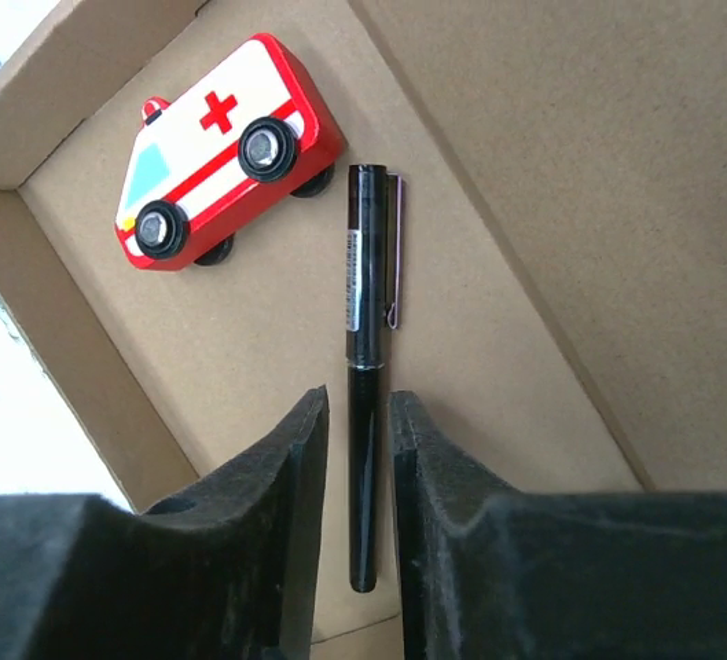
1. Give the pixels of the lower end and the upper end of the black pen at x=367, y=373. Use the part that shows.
x=356, y=591 and x=377, y=165
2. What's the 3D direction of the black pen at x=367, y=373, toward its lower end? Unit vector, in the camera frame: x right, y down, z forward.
x=-0.05, y=0.97, z=0.22
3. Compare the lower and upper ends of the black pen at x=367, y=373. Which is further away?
The lower end.
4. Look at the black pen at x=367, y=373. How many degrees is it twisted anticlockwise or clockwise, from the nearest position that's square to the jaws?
Clockwise by 4 deg.
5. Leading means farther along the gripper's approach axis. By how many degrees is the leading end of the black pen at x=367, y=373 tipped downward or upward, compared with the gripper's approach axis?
Upward by 53 deg.
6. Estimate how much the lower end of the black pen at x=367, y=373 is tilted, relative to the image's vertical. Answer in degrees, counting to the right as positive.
-3
